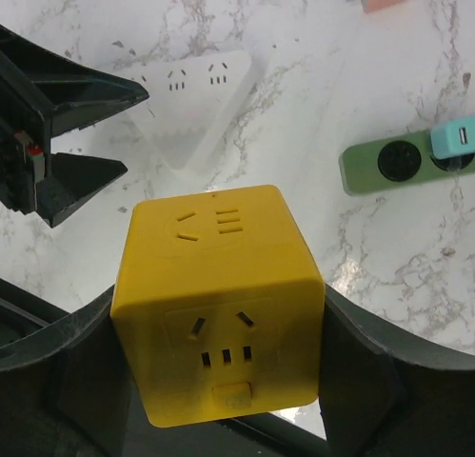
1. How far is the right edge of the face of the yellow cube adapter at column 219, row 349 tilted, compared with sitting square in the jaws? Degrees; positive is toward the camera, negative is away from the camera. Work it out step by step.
Normal (right, down, forward): [0.13, 0.46, -0.88]
Line between the fingertips: [1.00, -0.01, 0.02]
Result: -6
